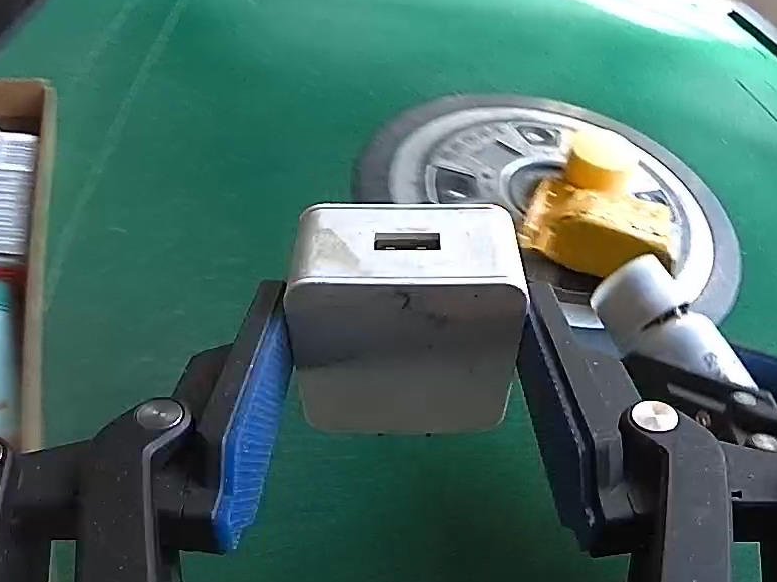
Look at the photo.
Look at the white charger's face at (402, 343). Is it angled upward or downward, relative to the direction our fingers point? Down
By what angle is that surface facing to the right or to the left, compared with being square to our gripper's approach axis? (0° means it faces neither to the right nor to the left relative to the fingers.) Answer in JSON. {"direction": "none", "degrees": 0}
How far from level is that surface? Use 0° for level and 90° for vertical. 81 degrees
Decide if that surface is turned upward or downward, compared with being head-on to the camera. Down
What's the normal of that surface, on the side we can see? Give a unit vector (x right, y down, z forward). x=-0.02, y=0.62, z=-0.79
